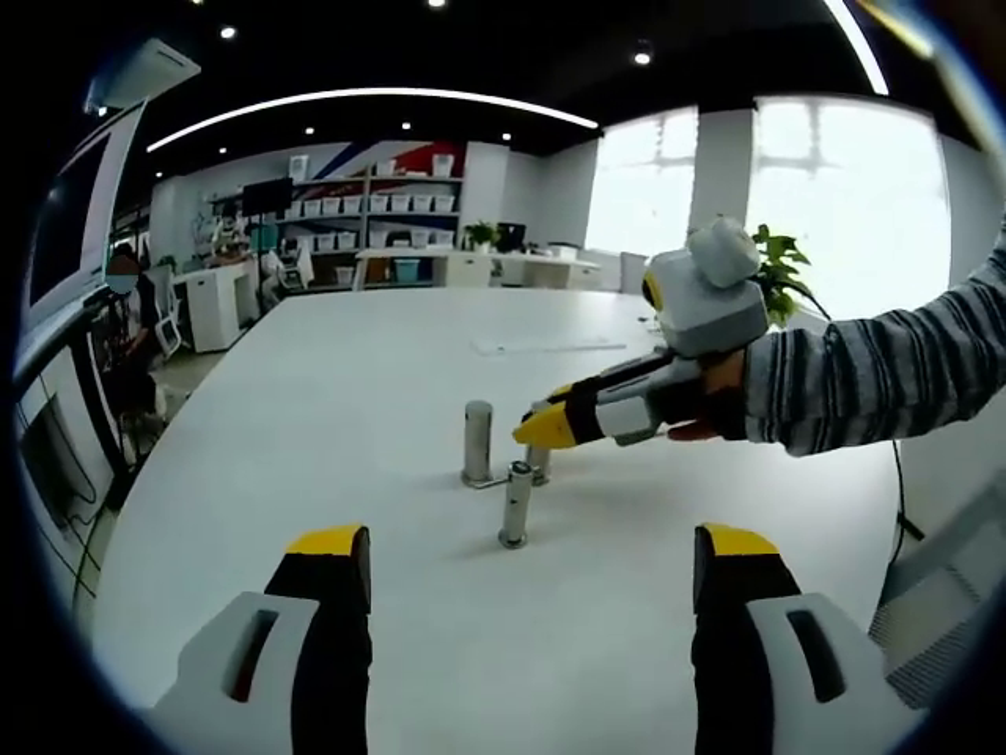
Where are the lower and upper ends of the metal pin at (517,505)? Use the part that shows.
(511,548) and (522,461)

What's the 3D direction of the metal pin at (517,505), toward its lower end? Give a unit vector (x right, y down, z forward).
x=-0.07, y=0.91, z=0.41

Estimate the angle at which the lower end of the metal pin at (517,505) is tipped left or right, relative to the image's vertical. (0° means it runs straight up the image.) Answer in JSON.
{"direction": "left", "degrees": 7}

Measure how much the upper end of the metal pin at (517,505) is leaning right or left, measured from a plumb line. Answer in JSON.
{"direction": "none", "degrees": 0}

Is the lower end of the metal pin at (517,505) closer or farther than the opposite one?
farther

